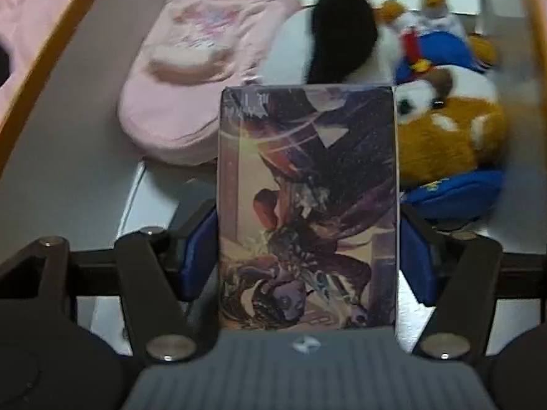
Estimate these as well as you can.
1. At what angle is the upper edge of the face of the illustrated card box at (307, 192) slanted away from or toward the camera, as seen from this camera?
Away by 8°.
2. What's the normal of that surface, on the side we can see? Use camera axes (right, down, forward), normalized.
(-0.14, -0.11, -0.98)
